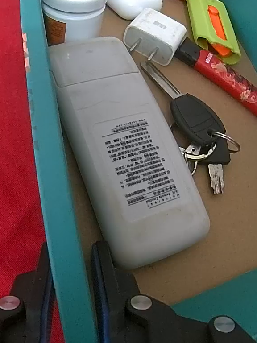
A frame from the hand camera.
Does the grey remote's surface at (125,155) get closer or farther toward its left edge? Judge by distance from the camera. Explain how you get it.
Normal (right, down, forward): [0.25, -0.29, -0.92]
Result: closer
